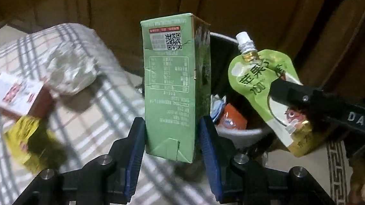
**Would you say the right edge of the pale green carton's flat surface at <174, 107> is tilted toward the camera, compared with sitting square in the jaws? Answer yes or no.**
yes

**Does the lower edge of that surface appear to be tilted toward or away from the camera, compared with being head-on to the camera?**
away from the camera

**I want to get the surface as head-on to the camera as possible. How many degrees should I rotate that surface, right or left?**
turn it right by 22 degrees

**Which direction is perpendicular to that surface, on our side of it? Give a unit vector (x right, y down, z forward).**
[-0.34, 0.14, -0.93]

